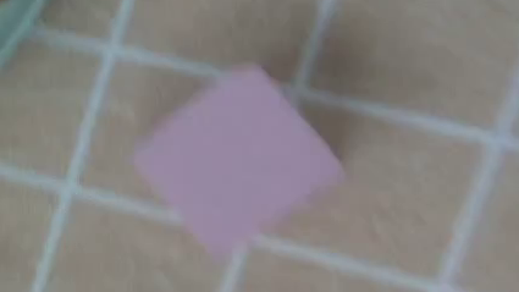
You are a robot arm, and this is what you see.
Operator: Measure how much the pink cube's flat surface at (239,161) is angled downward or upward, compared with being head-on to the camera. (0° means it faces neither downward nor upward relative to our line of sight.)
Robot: Upward by 1 deg
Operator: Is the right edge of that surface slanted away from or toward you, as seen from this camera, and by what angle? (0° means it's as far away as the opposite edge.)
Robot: Toward me by 1 deg
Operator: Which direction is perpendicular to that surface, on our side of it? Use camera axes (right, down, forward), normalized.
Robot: (0.00, -0.03, -1.00)
